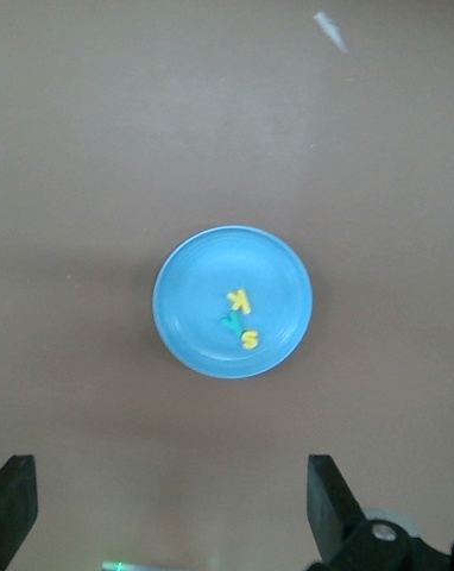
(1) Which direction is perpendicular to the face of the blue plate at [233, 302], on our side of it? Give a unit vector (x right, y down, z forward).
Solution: [0.07, 0.20, -0.98]
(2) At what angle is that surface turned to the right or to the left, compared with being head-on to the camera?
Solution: to the right by 5 deg
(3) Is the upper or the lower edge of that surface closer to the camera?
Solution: the upper edge
